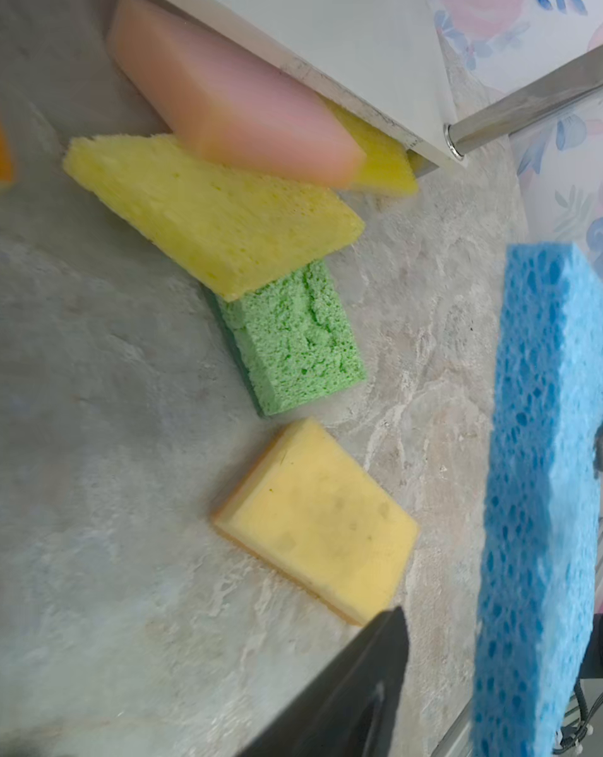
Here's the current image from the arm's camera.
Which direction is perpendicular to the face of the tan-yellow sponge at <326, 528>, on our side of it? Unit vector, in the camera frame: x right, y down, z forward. (0.60, -0.23, -0.77)
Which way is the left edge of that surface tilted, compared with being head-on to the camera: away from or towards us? Towards.
